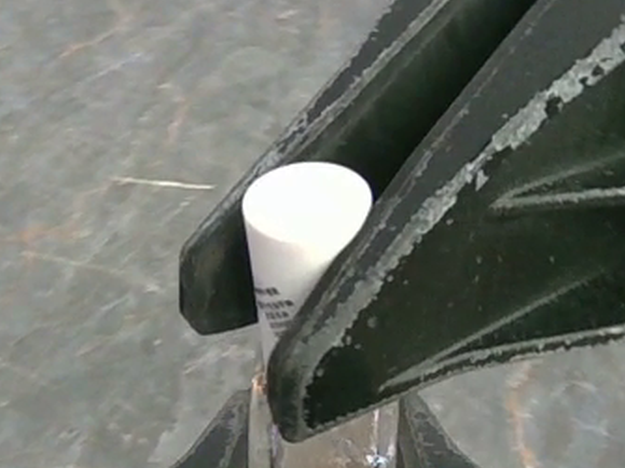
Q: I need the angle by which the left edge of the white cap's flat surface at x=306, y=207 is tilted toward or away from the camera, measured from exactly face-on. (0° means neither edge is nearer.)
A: Away by 1°
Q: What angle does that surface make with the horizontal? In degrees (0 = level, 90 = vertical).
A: 21°
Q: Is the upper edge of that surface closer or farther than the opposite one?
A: Farther
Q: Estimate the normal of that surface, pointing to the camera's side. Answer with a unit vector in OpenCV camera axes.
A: x=-0.01, y=-0.62, z=-0.78
